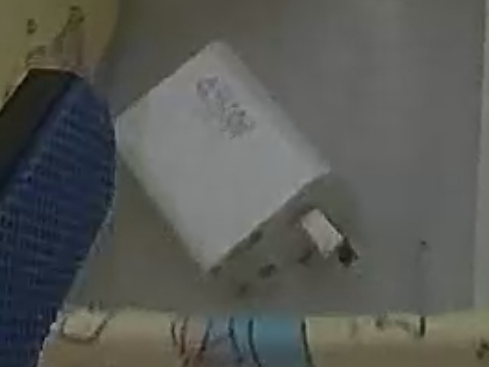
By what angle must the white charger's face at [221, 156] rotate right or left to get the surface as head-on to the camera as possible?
turn it right by 26°
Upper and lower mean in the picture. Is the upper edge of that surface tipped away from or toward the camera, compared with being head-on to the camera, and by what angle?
away by 22°
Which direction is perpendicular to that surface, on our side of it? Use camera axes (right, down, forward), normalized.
(-0.39, -0.32, -0.86)
